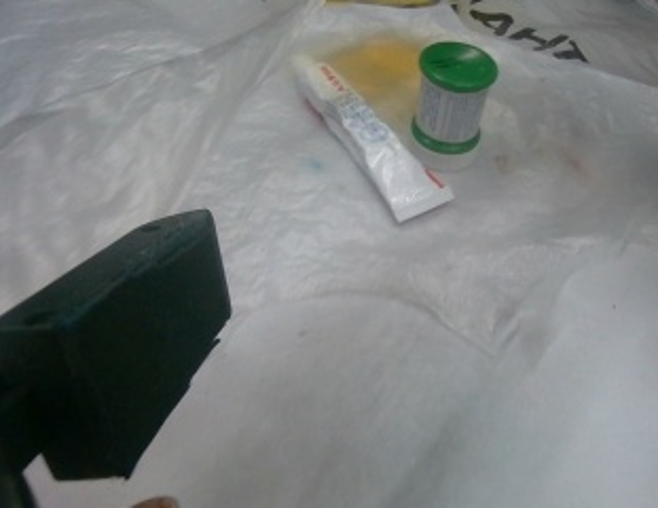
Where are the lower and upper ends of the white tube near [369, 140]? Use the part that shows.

[433, 216] and [298, 55]

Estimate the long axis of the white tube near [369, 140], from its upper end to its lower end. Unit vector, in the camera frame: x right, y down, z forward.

x=0.51, y=0.73, z=-0.45

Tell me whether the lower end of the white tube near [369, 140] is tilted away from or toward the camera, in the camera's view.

Toward the camera.

